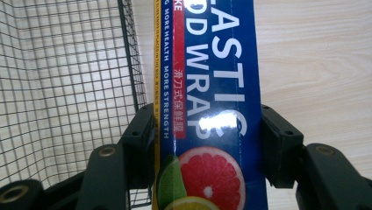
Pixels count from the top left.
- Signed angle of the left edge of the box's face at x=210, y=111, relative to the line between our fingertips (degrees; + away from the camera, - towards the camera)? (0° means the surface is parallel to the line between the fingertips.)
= -7
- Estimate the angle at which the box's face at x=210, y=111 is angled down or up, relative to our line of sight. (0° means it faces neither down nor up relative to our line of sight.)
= Up by 9°.
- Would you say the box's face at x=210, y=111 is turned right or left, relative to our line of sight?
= Right.
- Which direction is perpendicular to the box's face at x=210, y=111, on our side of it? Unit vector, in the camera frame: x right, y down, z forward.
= [0.13, -0.19, -0.97]
